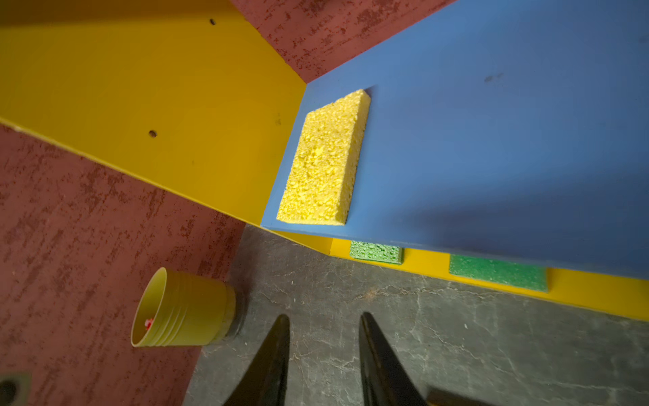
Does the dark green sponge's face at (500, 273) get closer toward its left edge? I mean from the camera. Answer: no
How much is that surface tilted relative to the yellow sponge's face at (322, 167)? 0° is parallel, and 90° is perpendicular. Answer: 8°
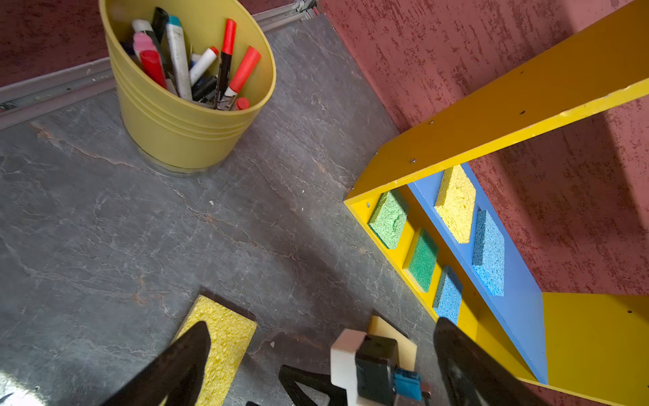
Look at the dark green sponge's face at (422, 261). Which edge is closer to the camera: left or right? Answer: the left edge
